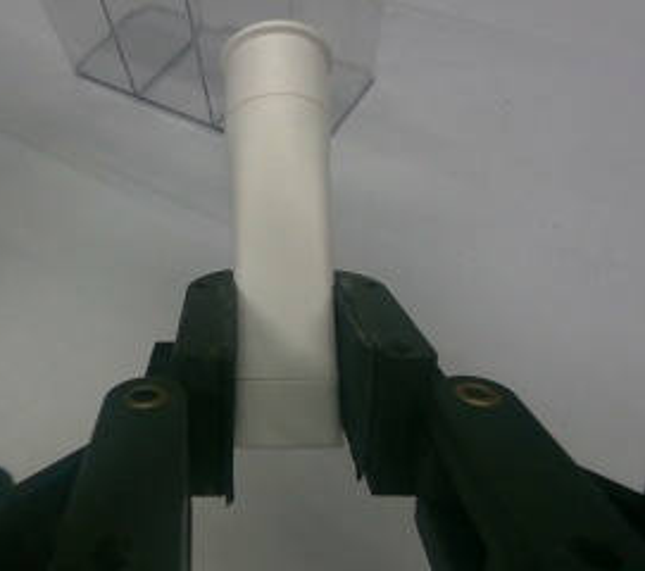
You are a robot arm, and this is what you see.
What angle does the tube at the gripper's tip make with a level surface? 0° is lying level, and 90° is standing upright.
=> 21 degrees.
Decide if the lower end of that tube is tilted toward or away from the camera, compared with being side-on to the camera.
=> Toward.
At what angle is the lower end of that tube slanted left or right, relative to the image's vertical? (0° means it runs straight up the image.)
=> 3 degrees right.
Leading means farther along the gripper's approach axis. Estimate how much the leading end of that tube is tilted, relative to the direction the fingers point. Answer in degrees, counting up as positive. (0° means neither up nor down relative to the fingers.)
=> 63
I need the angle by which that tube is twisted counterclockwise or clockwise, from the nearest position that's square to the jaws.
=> 3 degrees counterclockwise.
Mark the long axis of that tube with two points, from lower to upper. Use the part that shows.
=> column 293, row 446 and column 270, row 20
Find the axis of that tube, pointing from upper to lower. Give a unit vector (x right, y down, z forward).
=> (0.06, 0.99, -0.14)
